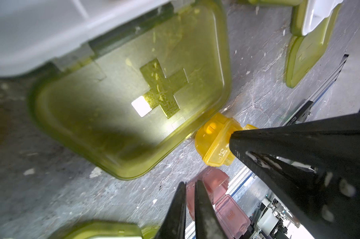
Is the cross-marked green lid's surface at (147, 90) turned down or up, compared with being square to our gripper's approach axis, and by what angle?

down by 8 degrees

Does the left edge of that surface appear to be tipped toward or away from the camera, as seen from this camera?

toward

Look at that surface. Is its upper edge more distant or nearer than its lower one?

nearer

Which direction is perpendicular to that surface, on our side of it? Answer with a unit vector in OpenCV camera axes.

(0.53, 0.49, -0.69)

